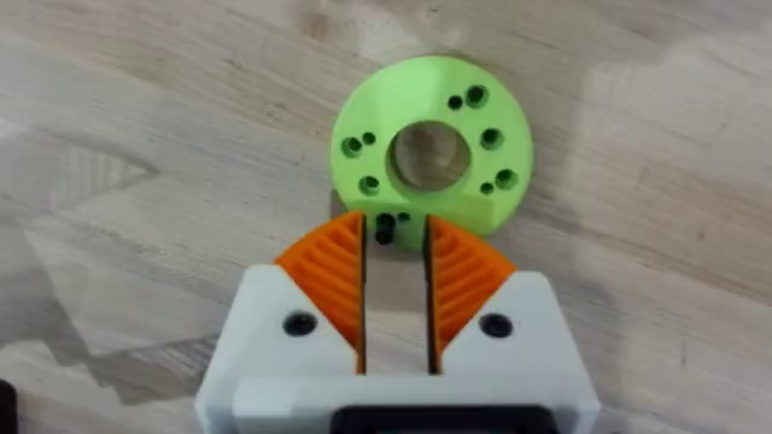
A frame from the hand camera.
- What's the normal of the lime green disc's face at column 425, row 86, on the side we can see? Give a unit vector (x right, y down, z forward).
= (-0.13, 0.35, -0.93)
